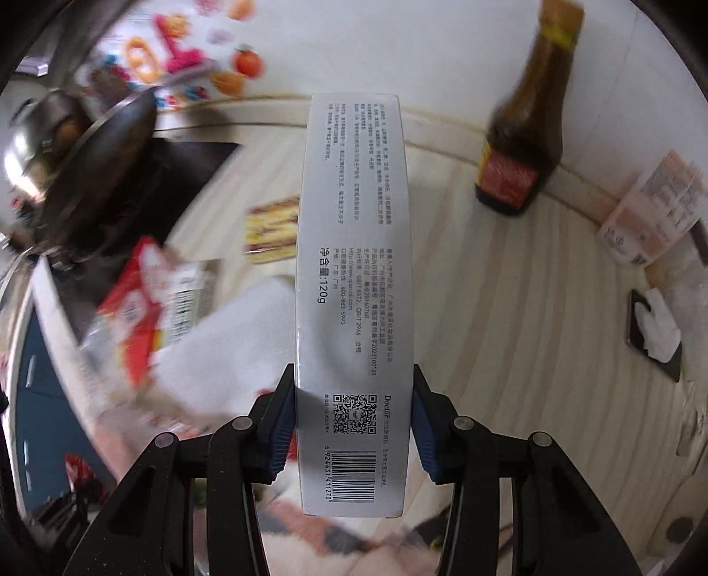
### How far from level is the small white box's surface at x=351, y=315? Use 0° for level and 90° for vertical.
15 degrees.

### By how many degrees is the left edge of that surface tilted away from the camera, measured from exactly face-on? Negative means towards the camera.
1

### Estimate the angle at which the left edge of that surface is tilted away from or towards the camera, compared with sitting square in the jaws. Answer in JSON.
{"direction": "away", "degrees": 1}

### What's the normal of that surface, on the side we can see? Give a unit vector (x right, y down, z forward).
(-0.01, -0.13, -0.99)

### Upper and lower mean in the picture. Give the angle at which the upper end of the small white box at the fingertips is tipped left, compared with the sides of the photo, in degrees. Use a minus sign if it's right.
0

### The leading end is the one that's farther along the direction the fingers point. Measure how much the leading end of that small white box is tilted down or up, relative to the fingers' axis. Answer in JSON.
{"direction": "up", "degrees": 70}

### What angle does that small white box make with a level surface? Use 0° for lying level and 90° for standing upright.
14 degrees.

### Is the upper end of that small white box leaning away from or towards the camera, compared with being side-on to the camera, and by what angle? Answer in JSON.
{"direction": "away", "degrees": 7}

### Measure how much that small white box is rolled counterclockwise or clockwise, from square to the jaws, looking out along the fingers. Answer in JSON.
{"direction": "none", "degrees": 0}

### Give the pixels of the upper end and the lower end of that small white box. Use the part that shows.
x=354, y=93 and x=353, y=518

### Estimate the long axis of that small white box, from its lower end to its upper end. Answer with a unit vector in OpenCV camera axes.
(0.00, -0.99, 0.13)

